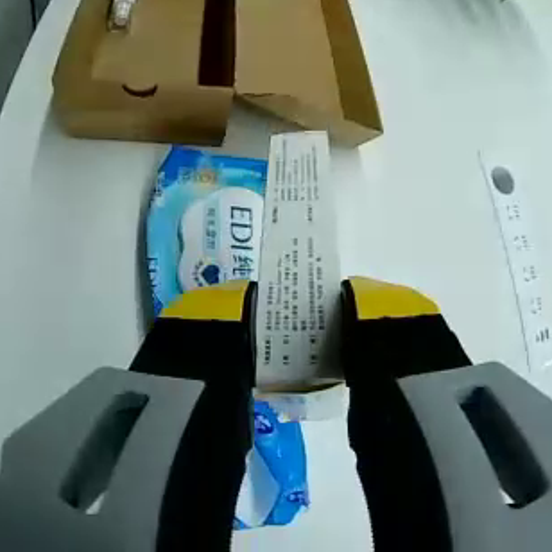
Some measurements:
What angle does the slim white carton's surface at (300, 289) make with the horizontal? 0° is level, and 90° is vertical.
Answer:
26°
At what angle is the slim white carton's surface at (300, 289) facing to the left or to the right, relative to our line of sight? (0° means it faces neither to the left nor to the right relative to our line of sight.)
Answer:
0°
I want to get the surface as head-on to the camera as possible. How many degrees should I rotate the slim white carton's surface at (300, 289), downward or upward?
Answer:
turn it 30° down
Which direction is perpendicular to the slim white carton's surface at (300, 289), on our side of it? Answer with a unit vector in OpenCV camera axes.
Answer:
[-0.04, -0.54, -0.84]
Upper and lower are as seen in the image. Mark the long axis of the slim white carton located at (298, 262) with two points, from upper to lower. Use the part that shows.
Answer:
(296, 131) and (300, 392)
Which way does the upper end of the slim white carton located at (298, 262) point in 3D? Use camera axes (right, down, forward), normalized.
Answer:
[0.03, -0.85, 0.53]
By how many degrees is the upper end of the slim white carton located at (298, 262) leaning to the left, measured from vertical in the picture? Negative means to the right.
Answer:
1
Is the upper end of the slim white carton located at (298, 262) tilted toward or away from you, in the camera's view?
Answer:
away
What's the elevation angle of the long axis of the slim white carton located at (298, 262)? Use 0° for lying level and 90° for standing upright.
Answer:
21°
